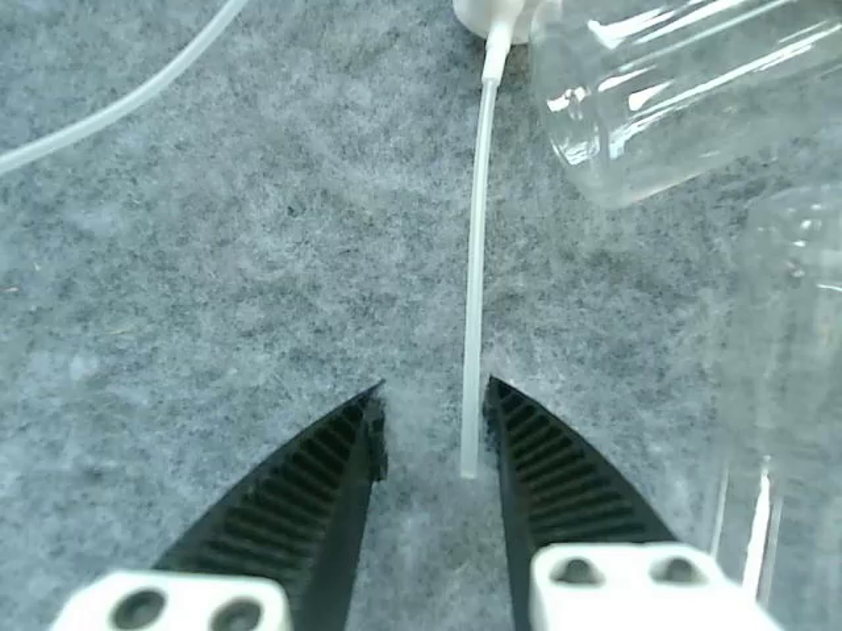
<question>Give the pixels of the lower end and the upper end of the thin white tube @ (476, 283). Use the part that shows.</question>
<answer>(467, 478) and (485, 79)</answer>
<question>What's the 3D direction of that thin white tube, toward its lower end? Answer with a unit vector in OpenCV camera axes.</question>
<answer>[-0.05, 0.99, -0.09]</answer>
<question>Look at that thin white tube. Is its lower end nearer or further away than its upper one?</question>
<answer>nearer</answer>
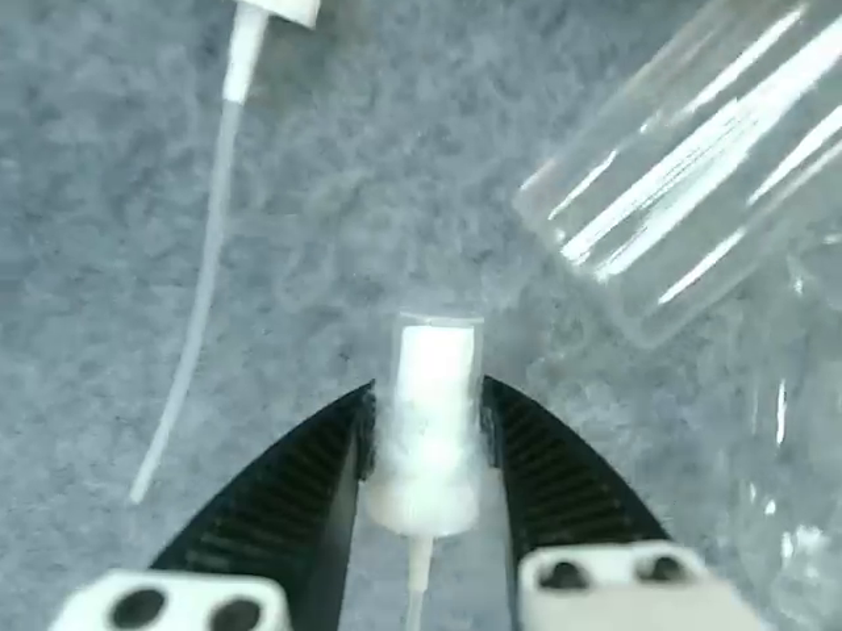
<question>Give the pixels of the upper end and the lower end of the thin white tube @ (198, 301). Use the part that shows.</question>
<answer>(242, 104) and (152, 504)</answer>
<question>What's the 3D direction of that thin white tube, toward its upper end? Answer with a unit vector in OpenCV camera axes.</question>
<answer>[0.34, -0.85, -0.40]</answer>
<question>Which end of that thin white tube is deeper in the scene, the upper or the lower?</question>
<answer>lower</answer>
